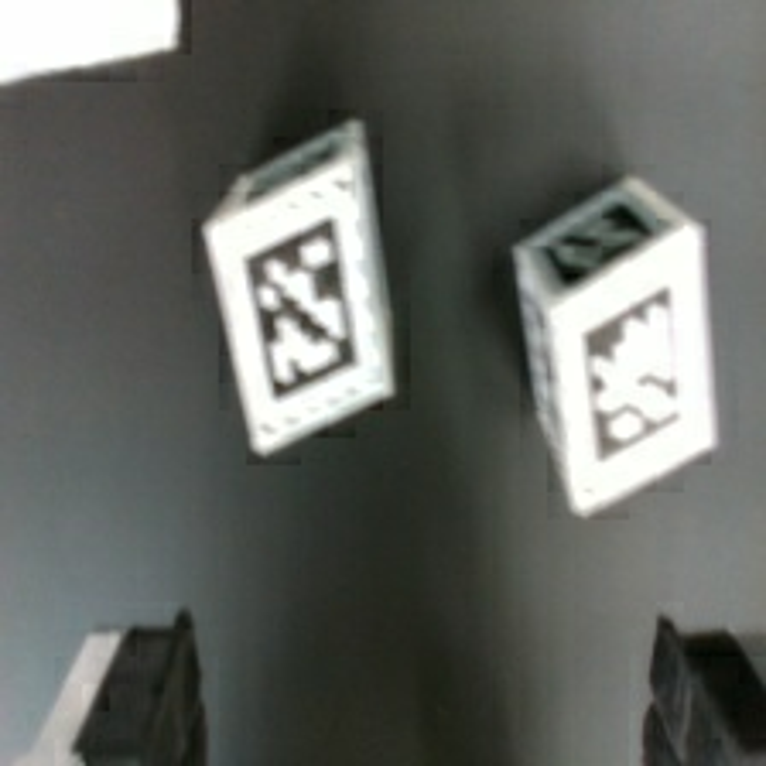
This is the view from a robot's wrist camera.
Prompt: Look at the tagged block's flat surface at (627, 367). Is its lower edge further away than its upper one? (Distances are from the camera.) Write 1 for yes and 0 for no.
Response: 1

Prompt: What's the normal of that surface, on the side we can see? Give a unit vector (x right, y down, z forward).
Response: [-0.01, 0.35, -0.94]

